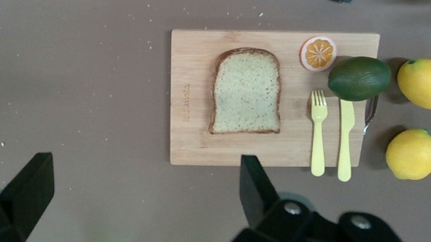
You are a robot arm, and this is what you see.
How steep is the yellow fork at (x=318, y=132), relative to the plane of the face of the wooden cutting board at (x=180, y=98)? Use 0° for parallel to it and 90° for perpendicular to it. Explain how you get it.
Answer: Ends: lower (x=317, y=176); upper (x=318, y=90)
Axis, upper to lower (right, down, forward): (0.06, 0.87, 0.49)
Other normal: (0.11, 0.44, -0.89)
Result: 3°
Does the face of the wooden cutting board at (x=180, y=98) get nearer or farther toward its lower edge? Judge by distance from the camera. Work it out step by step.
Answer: Normal (right, down, forward): (0.11, 0.44, -0.89)
Result: farther
